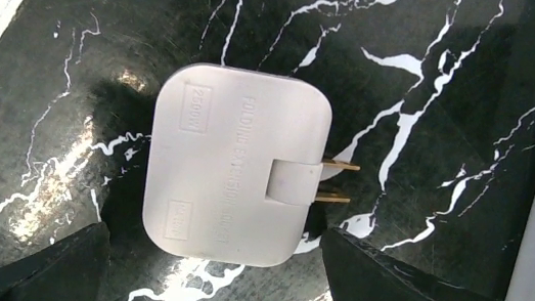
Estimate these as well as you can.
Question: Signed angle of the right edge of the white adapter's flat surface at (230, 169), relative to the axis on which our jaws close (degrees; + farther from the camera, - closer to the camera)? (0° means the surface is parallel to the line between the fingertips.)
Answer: 3

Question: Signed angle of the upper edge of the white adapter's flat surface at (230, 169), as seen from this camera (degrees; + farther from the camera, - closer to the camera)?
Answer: -20

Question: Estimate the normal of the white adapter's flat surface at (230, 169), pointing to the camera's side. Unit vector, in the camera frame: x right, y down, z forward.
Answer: [0.17, 0.30, -0.94]

